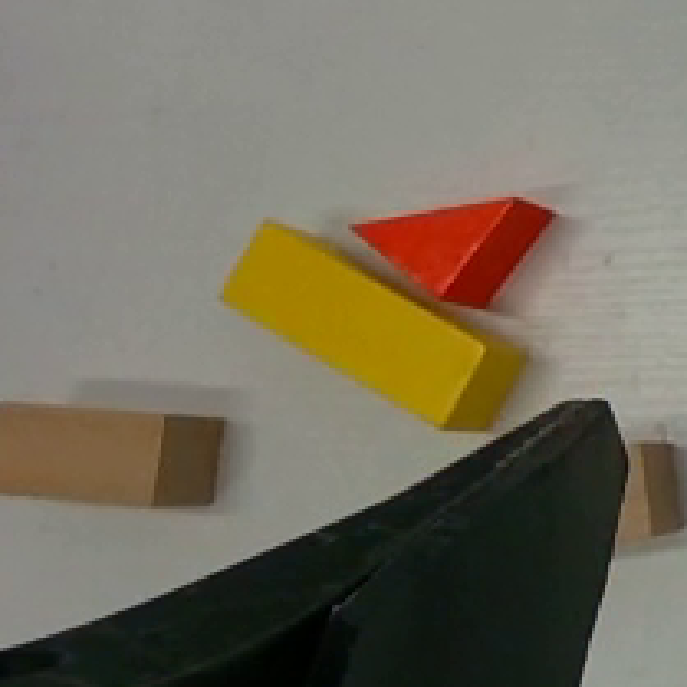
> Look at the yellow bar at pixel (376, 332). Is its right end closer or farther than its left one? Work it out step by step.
Ends: right (503, 404); left (240, 255)
Axis, left to right (right, down, forward): x=0.74, y=0.46, z=-0.48
Result: Closer
